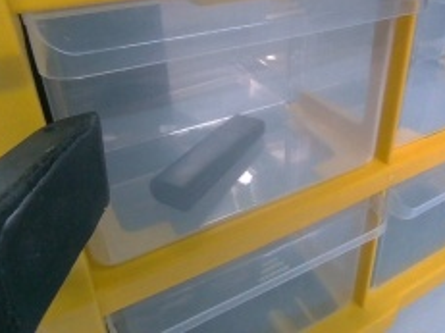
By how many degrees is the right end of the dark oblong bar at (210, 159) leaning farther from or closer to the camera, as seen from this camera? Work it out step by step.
Ends: right (257, 116); left (161, 204)
Axis, left to right (right, down, forward): (0.73, -0.68, 0.00)
Result: Closer by 1°.

